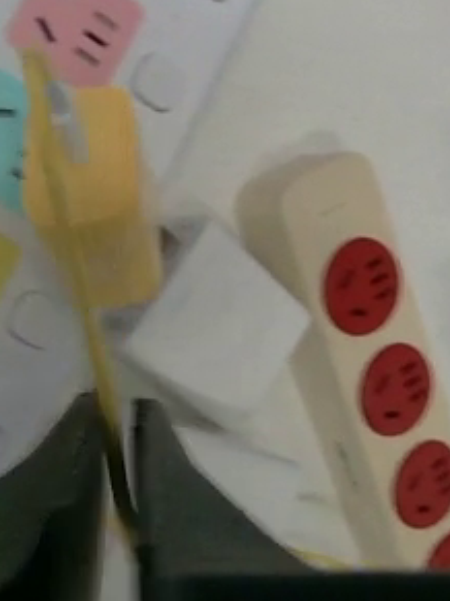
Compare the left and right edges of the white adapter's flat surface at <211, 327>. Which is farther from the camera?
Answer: The right edge
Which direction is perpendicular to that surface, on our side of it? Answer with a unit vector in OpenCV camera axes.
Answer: x=0.53, y=0.07, z=-0.84
